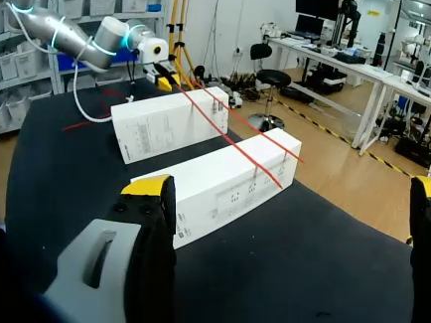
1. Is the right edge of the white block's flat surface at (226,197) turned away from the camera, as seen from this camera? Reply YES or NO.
YES
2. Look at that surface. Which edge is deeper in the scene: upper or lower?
the lower edge
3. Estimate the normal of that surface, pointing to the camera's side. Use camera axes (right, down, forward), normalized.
[0.51, 0.56, -0.66]
